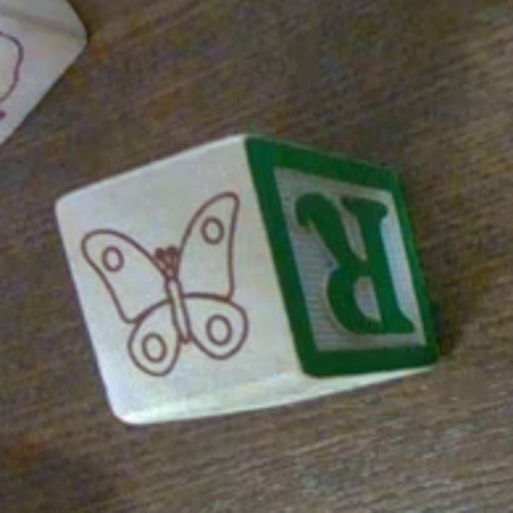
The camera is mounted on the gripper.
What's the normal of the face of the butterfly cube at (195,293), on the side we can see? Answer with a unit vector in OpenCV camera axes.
(-0.68, -0.02, -0.73)
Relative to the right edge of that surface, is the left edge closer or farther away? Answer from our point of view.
Farther away
